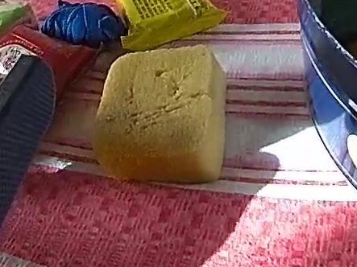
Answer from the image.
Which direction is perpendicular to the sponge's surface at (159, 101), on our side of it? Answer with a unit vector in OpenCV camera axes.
x=-0.23, y=-0.57, z=-0.79
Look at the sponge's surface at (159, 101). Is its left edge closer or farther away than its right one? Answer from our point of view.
farther away
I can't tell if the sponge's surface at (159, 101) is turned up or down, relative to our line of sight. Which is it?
up
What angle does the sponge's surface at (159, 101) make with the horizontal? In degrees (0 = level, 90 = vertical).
6 degrees
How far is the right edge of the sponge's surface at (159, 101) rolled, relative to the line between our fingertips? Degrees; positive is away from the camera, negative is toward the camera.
-11
